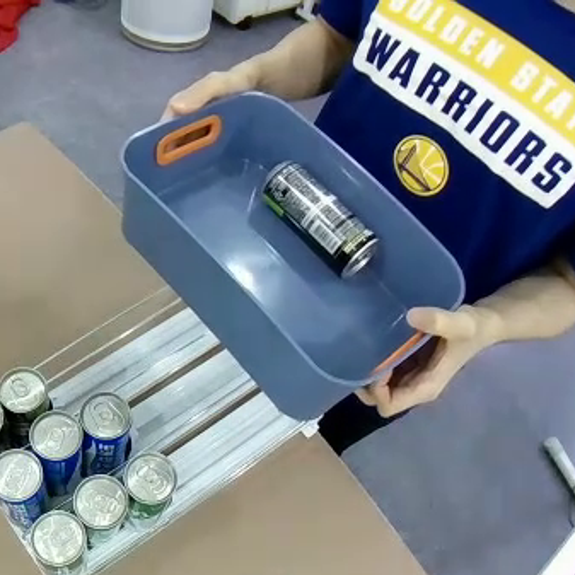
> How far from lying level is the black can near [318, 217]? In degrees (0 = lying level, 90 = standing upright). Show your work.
Ends: right [365, 264]; left [270, 172]
Axis, left to right (right, down, forward): (0.66, 0.70, -0.28)
Up: (0.27, -0.55, -0.79)
Result: 1°
